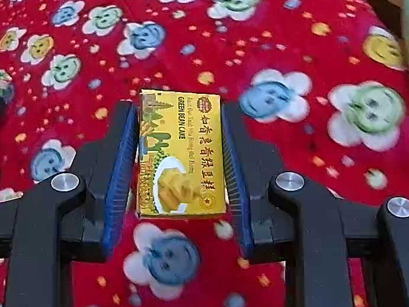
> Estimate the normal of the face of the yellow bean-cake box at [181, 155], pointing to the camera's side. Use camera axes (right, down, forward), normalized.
[0.29, -0.20, -0.94]
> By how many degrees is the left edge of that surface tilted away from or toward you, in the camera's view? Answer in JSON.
{"direction": "toward", "degrees": 14}
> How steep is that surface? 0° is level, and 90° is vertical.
39 deg.
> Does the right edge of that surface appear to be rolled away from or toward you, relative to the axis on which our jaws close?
Away.
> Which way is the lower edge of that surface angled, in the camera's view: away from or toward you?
Toward.
